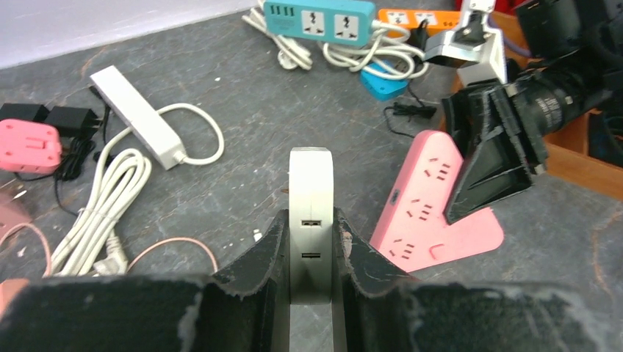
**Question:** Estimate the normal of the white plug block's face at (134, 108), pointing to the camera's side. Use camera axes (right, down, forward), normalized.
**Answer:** x=0.07, y=-0.43, z=-0.90

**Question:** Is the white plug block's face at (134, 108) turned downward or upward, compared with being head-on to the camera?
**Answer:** Upward.

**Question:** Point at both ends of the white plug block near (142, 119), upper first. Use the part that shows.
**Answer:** (99, 70) and (179, 162)

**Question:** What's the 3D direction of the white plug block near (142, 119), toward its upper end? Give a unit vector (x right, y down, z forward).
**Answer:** x=-0.69, y=-0.68, z=0.25

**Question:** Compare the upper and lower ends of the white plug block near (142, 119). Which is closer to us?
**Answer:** The lower end.

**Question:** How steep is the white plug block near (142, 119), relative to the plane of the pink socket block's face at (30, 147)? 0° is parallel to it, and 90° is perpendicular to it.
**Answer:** 13°.

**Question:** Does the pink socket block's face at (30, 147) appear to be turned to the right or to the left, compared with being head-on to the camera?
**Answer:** To the right.

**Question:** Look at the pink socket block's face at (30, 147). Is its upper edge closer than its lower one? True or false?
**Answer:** False.

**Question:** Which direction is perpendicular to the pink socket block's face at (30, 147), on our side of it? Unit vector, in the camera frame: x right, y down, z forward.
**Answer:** x=0.64, y=-0.52, z=-0.57

